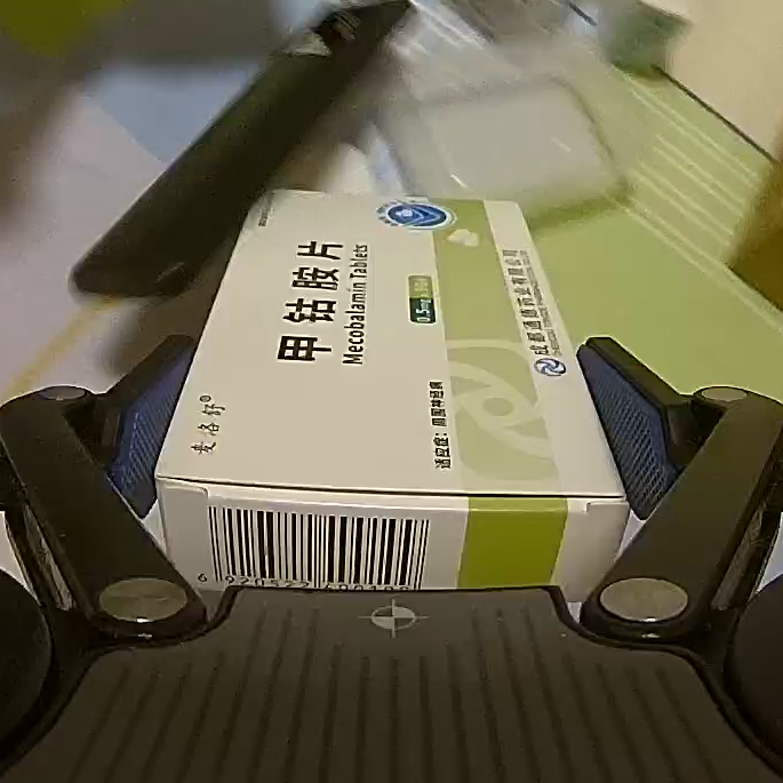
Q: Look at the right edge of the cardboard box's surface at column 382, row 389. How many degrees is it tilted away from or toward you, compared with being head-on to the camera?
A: Away by 4°.
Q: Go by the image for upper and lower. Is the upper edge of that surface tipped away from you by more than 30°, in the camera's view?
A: Yes.
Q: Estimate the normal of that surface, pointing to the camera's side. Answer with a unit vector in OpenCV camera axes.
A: (0.04, -0.80, -0.59)
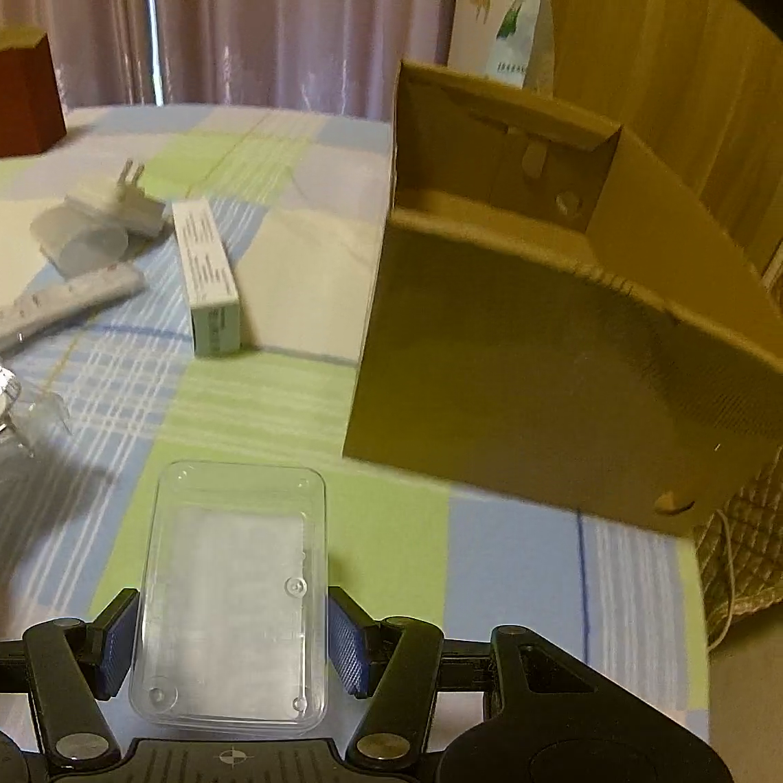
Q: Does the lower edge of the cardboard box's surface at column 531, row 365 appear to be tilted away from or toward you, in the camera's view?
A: Away.
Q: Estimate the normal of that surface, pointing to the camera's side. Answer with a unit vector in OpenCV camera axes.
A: (-0.10, 0.71, -0.70)
